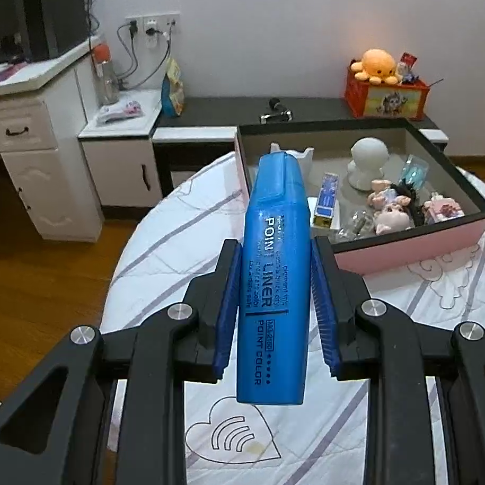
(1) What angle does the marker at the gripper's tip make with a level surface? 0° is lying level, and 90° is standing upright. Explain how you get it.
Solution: Ends: upper 279,148; lower 272,406
Axis, lower to upper (right, down, forward): [0.07, -0.92, 0.39]
Up: [-0.02, -0.66, -0.75]
Result: 18°
